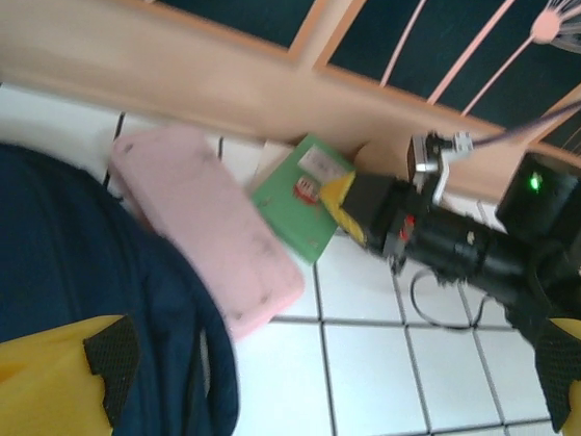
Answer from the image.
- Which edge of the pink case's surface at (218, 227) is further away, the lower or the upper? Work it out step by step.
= Normal (right, down, forward): (0.39, -0.52, -0.76)
Result: upper
